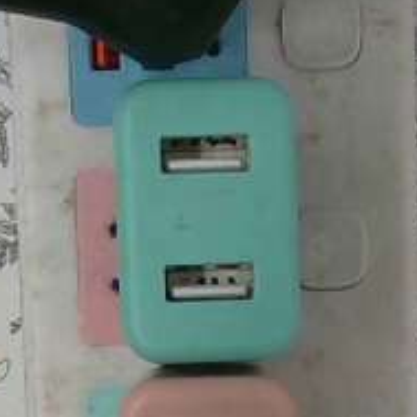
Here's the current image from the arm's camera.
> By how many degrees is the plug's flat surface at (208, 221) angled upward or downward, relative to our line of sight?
8° up
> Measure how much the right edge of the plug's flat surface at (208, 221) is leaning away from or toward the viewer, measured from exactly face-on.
5° away
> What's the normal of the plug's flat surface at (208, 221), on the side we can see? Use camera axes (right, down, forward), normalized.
[0.09, -0.15, -0.99]
